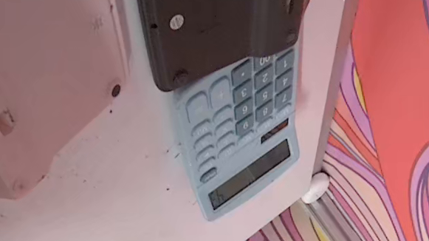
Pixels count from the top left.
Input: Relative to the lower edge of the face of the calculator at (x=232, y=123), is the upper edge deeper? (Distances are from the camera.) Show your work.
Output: Normal (right, down, forward): (0.54, 0.59, -0.60)
Result: no
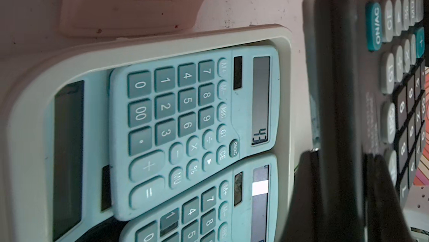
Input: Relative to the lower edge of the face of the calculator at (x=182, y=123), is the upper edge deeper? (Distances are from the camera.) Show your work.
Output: Normal (right, down, forward): (0.54, 0.29, -0.79)
Result: no
